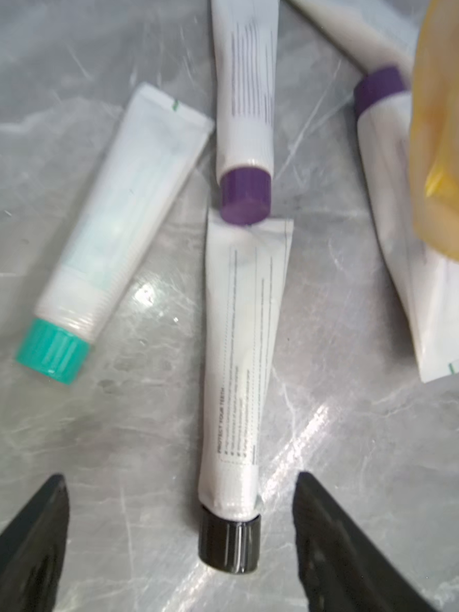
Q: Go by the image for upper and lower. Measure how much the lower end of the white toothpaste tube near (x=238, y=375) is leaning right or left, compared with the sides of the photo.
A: Left by 3 deg.
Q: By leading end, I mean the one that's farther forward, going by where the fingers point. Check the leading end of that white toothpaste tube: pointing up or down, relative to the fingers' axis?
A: Up.
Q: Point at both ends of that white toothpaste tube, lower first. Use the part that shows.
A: (x=227, y=571) and (x=247, y=211)
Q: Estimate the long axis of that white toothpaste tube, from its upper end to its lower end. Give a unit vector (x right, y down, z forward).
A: (-0.07, 0.97, -0.21)
